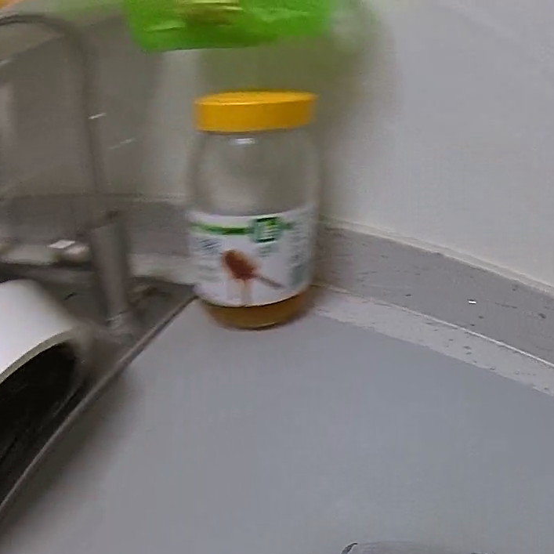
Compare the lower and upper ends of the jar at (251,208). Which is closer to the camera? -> Upper.
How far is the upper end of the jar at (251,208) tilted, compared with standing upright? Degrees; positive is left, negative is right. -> 0
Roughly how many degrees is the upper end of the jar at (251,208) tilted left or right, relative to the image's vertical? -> Right by 1°.
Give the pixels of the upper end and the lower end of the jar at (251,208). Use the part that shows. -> (257,91) and (252,328)
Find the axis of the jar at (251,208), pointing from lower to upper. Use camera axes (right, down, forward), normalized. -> (-0.01, -0.93, -0.36)
